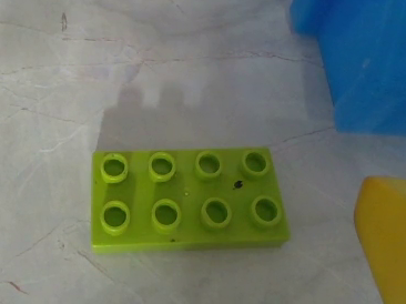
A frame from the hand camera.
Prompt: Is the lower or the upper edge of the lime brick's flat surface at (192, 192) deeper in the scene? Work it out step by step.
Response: Normal (right, down, forward): x=0.19, y=-0.43, z=-0.88
Result: upper

